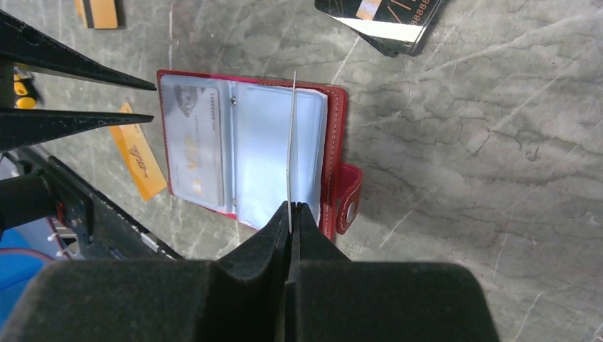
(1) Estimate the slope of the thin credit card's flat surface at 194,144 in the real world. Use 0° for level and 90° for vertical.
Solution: 2 deg
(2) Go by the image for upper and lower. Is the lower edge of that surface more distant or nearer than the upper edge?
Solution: More distant
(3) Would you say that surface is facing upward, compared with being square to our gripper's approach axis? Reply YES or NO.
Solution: YES
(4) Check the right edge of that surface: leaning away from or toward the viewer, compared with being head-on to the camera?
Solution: Toward the viewer
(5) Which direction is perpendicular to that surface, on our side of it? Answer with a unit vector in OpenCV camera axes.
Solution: x=-0.52, y=0.26, z=-0.81
